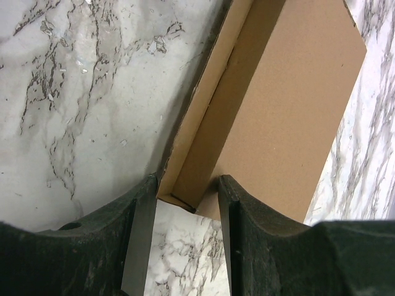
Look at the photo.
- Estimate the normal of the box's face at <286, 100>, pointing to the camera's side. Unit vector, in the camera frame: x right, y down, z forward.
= (0.58, 0.18, -0.79)
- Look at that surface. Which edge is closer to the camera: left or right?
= left
